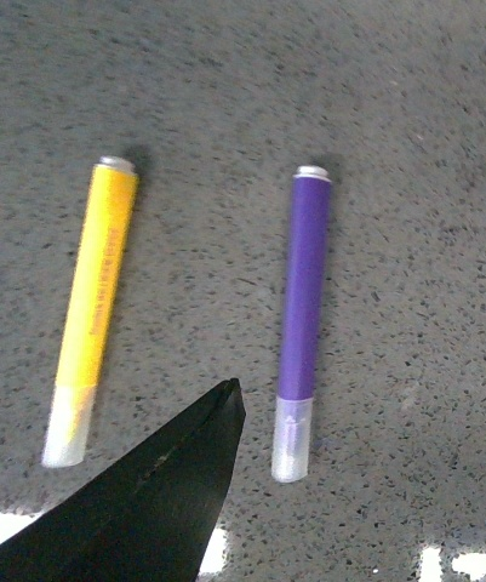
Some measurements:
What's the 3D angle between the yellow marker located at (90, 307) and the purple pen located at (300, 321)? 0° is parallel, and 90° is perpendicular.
9°
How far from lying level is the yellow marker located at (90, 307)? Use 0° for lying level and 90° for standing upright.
3°
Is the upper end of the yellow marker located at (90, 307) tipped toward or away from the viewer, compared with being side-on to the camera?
toward
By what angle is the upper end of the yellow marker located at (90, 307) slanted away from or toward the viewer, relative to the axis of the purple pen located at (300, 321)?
toward by 7°
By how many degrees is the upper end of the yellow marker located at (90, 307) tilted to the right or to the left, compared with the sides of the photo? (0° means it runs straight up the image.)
right by 11°
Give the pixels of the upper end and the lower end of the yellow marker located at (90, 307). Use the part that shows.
(118, 157) and (61, 467)
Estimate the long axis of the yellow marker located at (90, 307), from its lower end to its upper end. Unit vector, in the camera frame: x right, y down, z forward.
[0.19, -0.98, -0.09]
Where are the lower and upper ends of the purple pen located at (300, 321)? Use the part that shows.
(289, 482) and (311, 166)
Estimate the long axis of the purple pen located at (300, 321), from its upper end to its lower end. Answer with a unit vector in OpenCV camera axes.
[-0.07, 1.00, 0.01]
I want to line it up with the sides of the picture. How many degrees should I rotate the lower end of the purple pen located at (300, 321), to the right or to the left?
turn it right by 4°
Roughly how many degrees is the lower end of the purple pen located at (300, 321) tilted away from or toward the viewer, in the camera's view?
away by 4°
